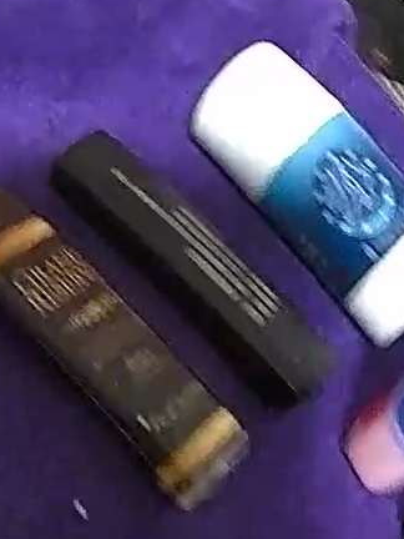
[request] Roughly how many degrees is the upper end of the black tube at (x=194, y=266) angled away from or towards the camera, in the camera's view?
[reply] 9° away from the camera
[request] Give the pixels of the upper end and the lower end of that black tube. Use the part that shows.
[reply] (x=69, y=144) and (x=310, y=396)
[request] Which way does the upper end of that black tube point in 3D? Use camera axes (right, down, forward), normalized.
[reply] [-0.70, -0.70, 0.13]
